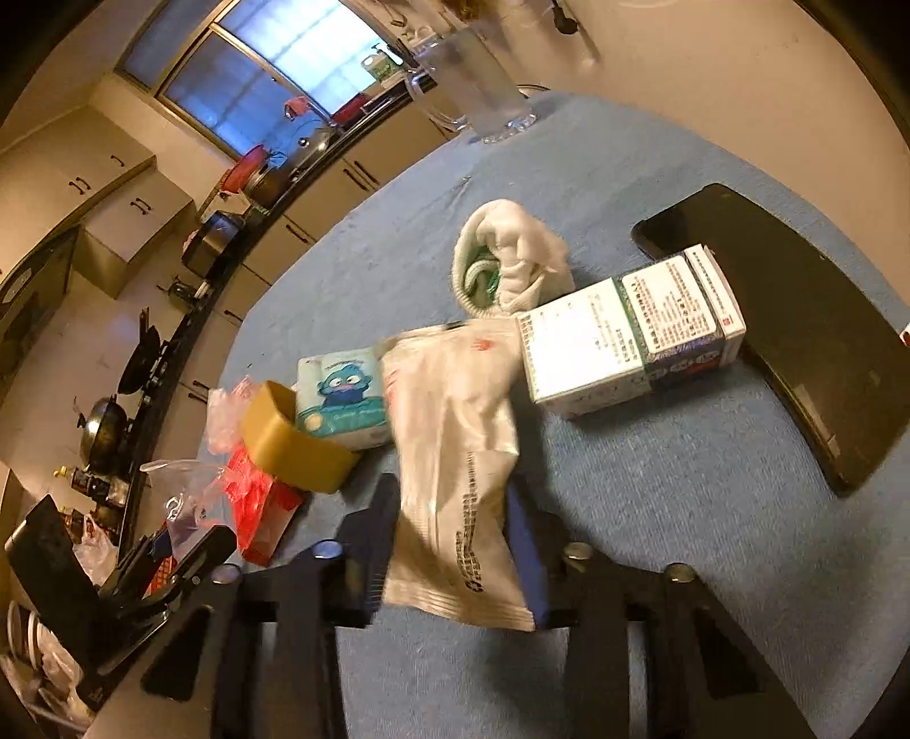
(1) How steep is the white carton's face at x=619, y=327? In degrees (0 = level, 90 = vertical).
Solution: 12 degrees
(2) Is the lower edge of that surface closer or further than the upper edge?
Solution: closer
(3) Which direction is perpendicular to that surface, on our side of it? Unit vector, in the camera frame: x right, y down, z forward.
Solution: (-0.61, -0.32, -0.73)
